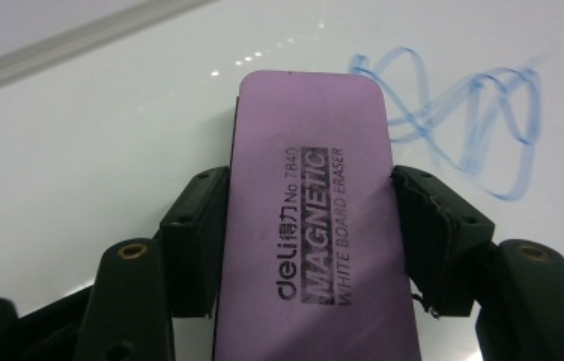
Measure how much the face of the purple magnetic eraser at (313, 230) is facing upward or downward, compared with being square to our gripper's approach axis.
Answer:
41 degrees upward
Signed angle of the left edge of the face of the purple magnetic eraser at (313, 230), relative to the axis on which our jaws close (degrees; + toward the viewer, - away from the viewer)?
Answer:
1
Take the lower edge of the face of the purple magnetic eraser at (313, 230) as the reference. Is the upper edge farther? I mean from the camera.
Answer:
Yes
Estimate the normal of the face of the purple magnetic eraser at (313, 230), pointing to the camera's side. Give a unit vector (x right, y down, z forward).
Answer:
[0.03, -0.40, -0.92]
